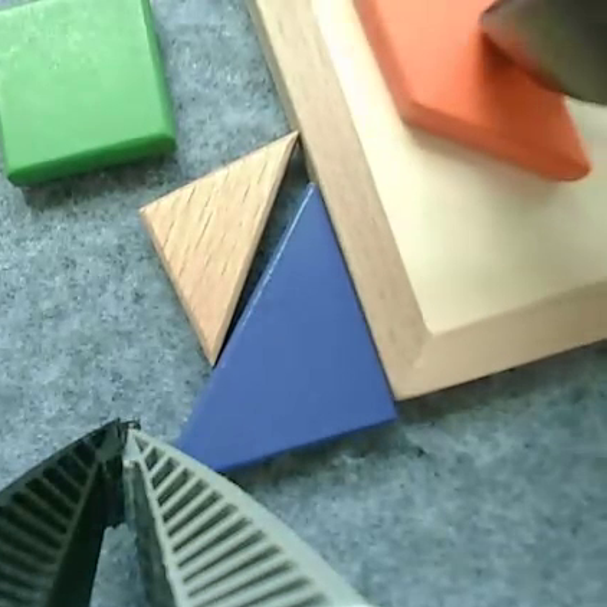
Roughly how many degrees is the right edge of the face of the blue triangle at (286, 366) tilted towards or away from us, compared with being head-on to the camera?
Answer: Away by 6 deg
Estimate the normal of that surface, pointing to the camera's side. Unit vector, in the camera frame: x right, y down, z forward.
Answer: (0.13, -0.14, -0.98)
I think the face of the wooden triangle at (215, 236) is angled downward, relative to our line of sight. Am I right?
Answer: No
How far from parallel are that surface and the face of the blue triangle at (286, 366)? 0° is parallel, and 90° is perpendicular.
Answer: 1 deg
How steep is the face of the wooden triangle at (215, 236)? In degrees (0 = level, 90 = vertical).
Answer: 2 deg
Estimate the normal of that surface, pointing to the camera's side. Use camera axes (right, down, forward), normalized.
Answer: (0.12, -0.16, -0.98)
